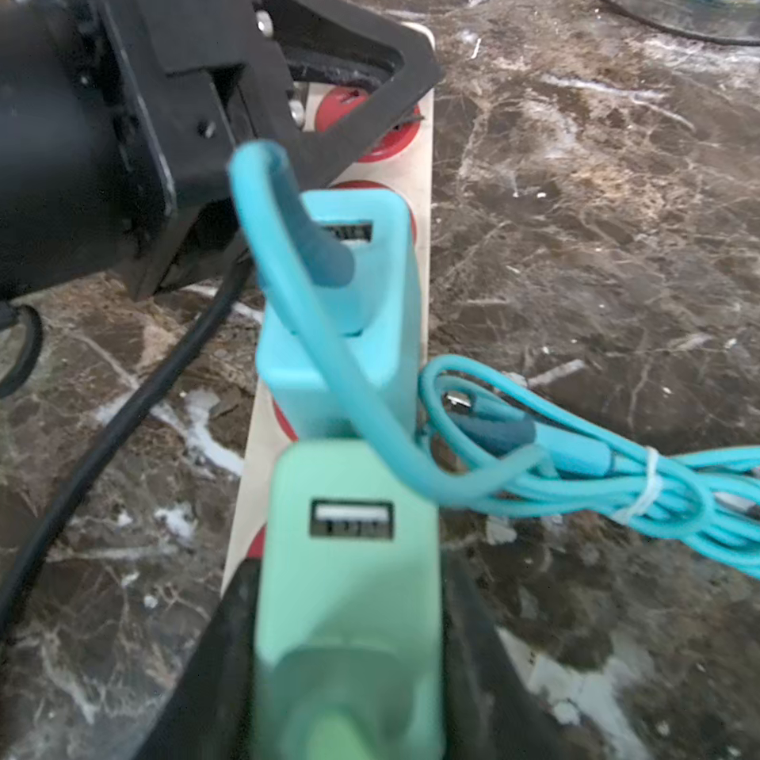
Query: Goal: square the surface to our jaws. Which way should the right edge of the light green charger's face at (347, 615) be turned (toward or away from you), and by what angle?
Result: Turn it away from me by 2°.
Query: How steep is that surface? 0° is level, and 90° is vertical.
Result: 9°.
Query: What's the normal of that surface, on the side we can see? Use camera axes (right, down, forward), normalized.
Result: x=0.03, y=-0.20, z=-0.98
